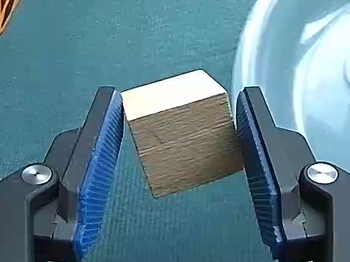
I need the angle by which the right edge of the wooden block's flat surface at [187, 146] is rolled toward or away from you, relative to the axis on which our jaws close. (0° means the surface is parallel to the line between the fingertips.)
Away by 14°.
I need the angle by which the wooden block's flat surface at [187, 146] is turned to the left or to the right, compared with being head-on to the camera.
Right by 16°.
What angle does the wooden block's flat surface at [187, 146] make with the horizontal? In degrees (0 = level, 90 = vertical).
53°.
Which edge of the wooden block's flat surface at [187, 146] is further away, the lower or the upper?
Lower.
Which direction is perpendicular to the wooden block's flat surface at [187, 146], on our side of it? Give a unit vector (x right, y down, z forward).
[0.23, 0.34, -0.91]
